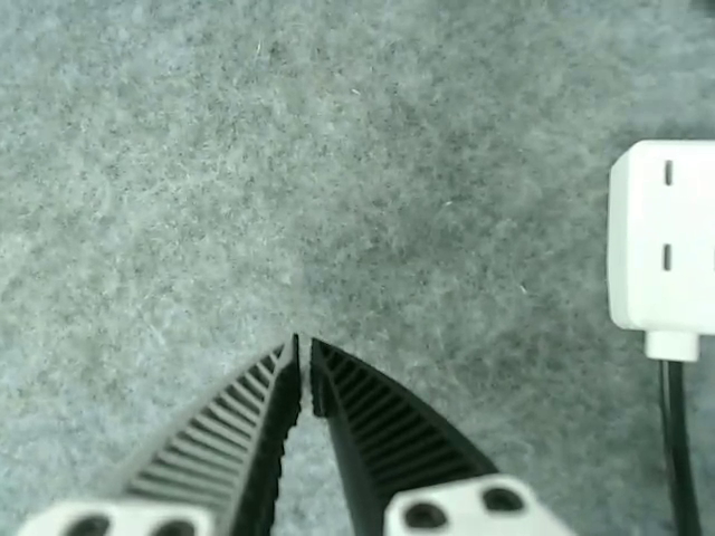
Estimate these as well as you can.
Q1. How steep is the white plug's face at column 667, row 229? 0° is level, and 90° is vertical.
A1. 6 deg

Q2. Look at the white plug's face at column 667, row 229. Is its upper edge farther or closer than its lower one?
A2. farther

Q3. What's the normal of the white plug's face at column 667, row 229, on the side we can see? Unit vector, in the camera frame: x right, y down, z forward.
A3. [-0.24, -0.12, -0.96]

